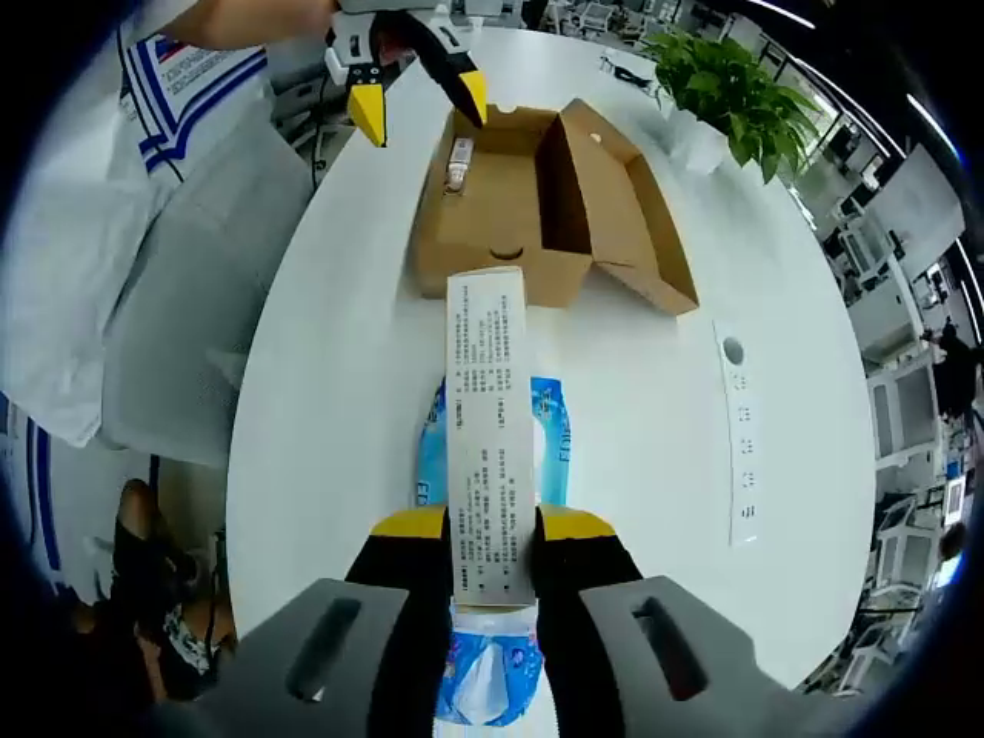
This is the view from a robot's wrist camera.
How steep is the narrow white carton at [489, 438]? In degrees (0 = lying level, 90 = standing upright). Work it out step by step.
Ends: upper [486, 268]; lower [493, 606]
Axis, lower to upper (right, down, forward): (-0.02, -0.96, 0.28)
Up: (0.07, -0.32, -0.94)
Result: 3°
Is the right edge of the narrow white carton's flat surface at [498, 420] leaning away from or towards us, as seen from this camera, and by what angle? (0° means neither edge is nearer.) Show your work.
Normal (right, down, forward): (-0.06, -0.28, -0.96)
Result: 2° towards
